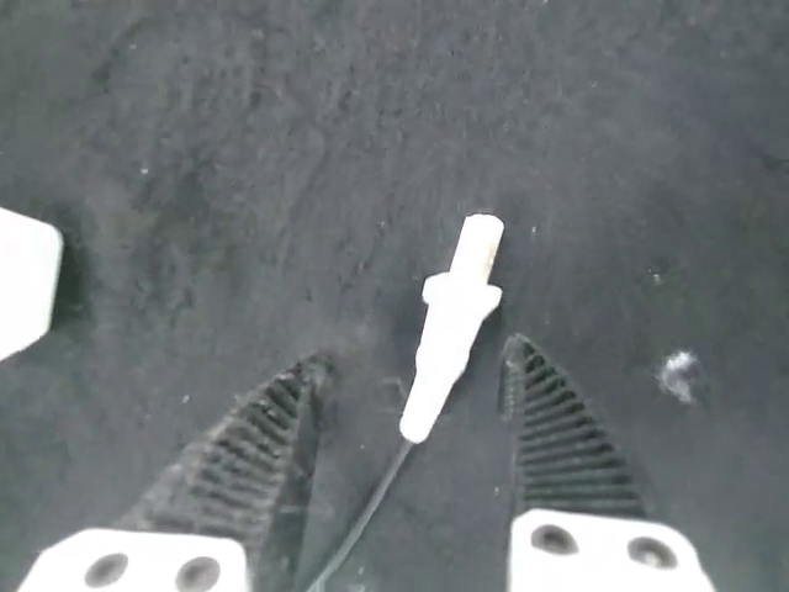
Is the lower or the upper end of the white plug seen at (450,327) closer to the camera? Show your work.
Ends: lower (412,442); upper (488,214)
Axis, upper to lower (right, down, forward): [-0.28, 0.92, 0.28]
Result: the upper end

